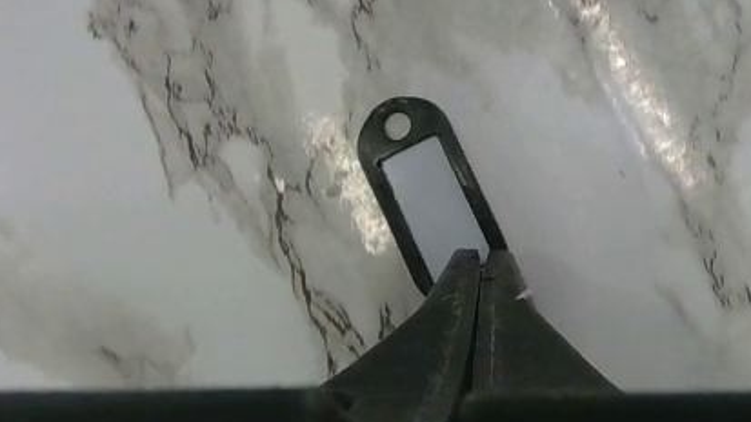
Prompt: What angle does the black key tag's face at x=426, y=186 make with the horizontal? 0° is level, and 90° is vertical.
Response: 1 deg

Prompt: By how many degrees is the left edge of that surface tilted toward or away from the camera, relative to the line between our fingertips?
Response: 7 deg away

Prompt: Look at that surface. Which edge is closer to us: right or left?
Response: right

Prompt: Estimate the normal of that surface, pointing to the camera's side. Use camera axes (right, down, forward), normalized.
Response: [-0.31, 0.02, -0.95]

